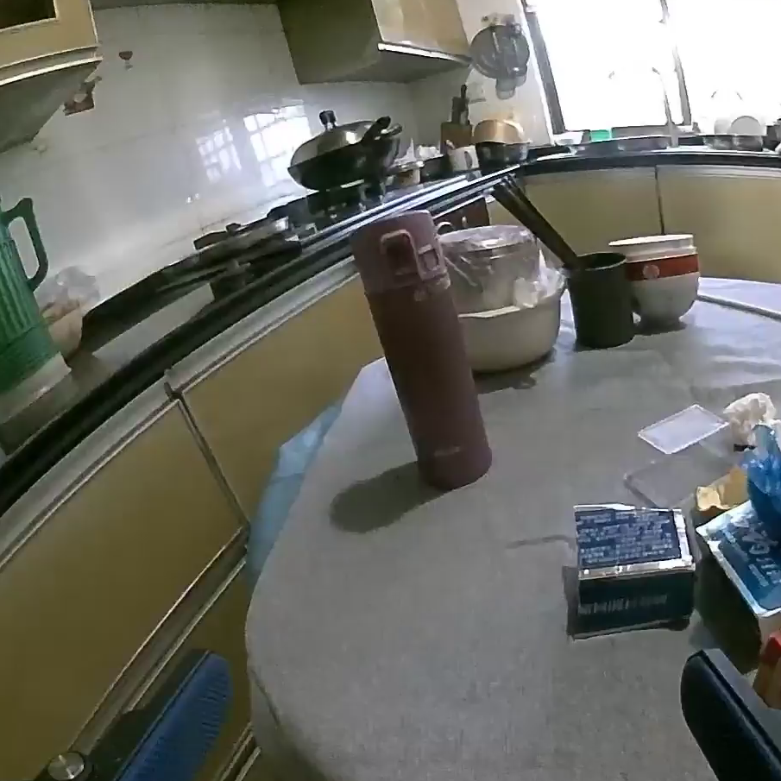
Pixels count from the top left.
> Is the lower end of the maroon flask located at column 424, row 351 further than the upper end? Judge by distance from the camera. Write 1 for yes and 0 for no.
1
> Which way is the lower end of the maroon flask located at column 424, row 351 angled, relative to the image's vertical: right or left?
Right.
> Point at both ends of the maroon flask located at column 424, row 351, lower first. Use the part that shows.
column 462, row 485 and column 385, row 218
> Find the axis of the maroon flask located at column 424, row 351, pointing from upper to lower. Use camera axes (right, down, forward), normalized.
(0.29, 0.86, 0.42)
